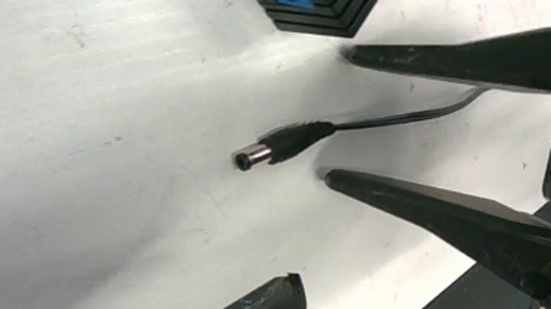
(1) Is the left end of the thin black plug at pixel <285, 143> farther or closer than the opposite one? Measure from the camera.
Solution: closer
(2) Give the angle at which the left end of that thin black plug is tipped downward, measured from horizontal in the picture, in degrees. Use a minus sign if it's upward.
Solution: 21
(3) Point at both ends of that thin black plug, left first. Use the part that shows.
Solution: <234, 162> and <335, 124>
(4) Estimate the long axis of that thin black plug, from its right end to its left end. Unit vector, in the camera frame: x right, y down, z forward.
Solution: [-0.73, 0.30, -0.62]
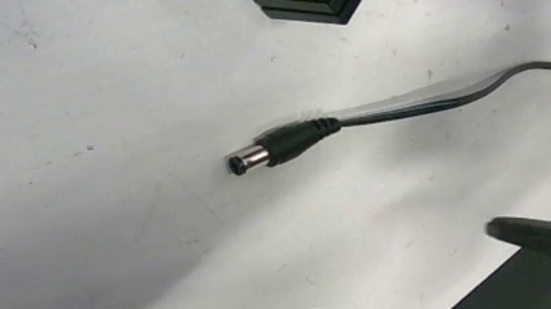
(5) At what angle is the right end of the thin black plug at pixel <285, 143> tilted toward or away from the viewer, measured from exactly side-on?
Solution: 31° away
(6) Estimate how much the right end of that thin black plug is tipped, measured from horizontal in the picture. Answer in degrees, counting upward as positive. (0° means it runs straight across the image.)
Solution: 23
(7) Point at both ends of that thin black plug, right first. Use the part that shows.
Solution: <340, 120> and <228, 166>
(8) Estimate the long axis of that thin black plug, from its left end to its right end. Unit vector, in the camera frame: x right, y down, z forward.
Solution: [0.79, -0.36, 0.49]
